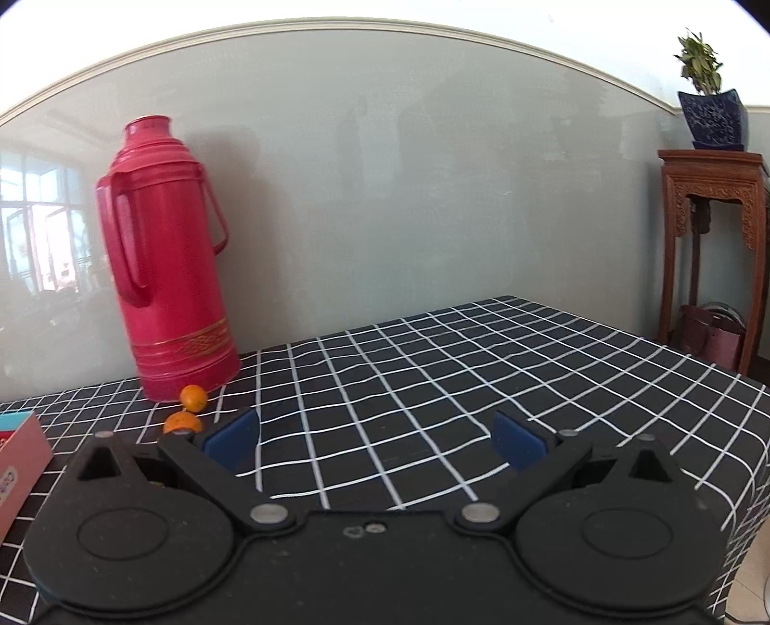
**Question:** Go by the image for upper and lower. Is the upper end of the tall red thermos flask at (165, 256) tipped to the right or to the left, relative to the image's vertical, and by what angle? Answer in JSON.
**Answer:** {"direction": "left", "degrees": 8}

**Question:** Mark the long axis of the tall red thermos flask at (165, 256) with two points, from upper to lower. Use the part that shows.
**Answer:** (155, 114) and (197, 395)

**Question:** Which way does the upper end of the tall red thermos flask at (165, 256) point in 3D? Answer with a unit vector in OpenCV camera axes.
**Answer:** [-0.08, -0.96, -0.26]

